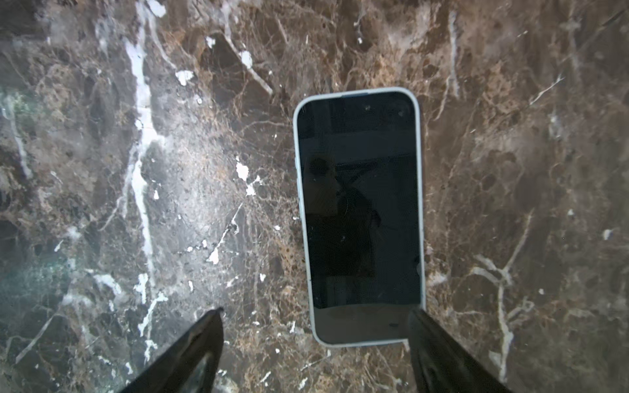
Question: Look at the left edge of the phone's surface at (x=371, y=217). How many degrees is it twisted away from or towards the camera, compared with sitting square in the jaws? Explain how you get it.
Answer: Normal (right, down, forward): (0.06, 0.15, -0.99)
Line between the fingertips: (1.00, 0.00, 0.01)
Result: 3 degrees towards

